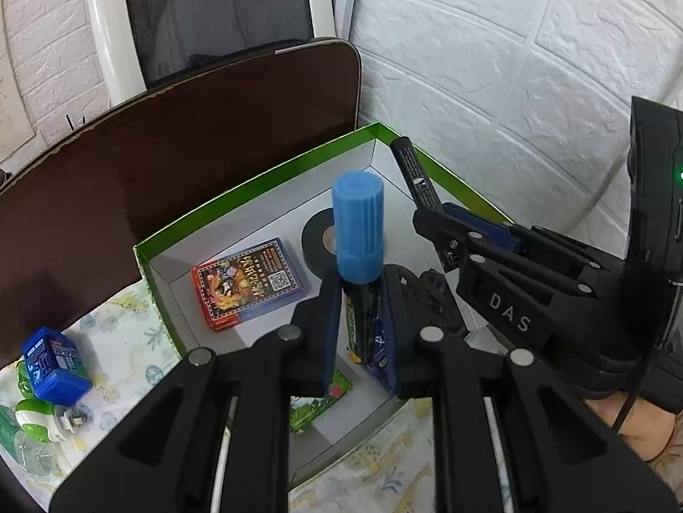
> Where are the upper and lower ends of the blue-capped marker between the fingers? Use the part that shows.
x=356, y=171 and x=363, y=362
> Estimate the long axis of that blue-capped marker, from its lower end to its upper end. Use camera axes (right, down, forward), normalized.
(-0.06, -0.75, -0.66)
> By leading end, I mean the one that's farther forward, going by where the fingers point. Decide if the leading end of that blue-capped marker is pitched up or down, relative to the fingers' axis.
Down.
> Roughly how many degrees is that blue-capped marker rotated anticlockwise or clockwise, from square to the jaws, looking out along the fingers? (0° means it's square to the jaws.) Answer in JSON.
{"direction": "anticlockwise", "degrees": 2}
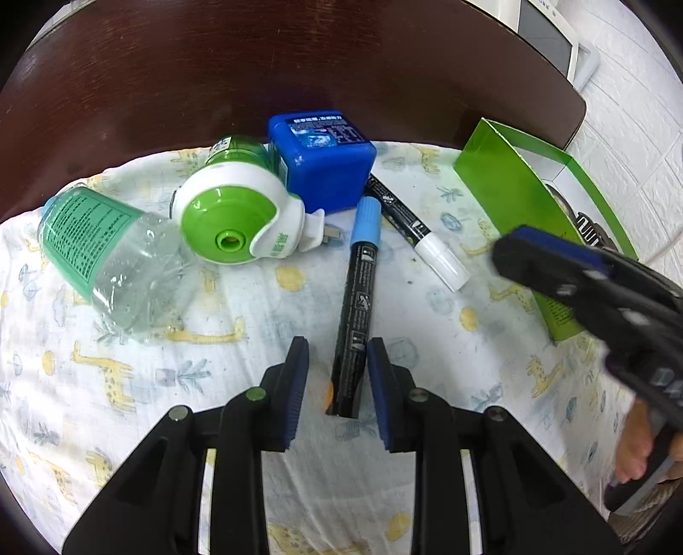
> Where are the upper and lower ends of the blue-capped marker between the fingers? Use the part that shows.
x=369, y=196 and x=342, y=417
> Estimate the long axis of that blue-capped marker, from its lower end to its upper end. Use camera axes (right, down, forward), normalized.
(0.14, -0.89, 0.44)
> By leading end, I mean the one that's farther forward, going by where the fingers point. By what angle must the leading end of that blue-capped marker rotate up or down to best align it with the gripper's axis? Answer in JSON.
{"turn": "down", "degrees": 49}
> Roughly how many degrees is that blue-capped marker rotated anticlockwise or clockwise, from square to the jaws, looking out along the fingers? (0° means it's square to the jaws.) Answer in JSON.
{"direction": "clockwise", "degrees": 10}
